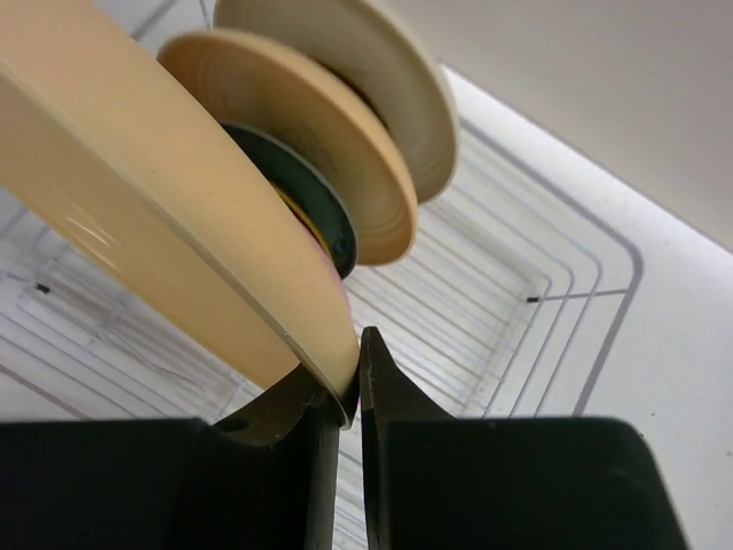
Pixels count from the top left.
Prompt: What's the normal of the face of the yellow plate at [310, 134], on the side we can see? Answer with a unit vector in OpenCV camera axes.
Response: x=-0.36, y=0.79, z=-0.49

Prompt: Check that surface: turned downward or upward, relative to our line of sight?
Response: Downward.

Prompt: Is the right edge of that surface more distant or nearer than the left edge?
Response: Nearer.

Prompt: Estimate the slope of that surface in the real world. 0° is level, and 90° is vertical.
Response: 76°.

